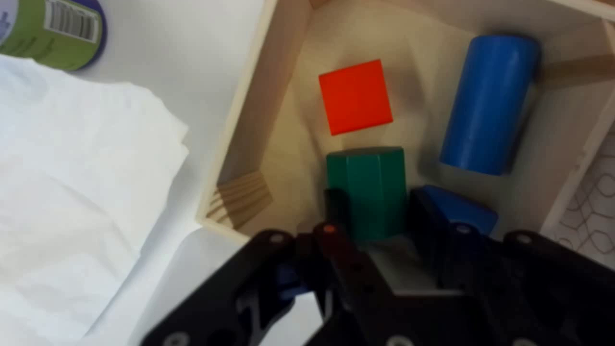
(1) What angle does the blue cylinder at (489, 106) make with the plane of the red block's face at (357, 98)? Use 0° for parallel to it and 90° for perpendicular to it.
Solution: 2°
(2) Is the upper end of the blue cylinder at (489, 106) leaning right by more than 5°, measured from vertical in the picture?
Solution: Yes
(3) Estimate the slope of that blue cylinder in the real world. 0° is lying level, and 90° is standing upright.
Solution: 2°
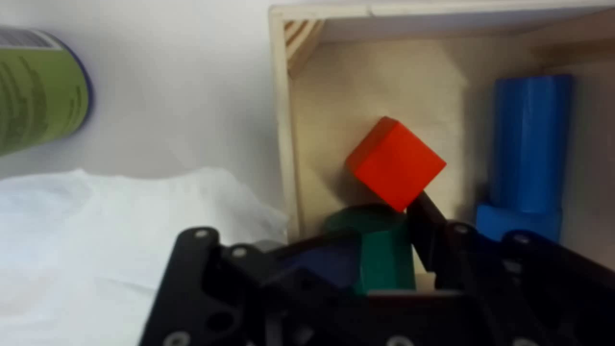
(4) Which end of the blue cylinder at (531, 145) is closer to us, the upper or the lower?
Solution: The upper end
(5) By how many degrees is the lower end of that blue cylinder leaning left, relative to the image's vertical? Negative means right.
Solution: 3
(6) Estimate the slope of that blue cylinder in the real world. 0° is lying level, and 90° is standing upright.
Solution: 2°
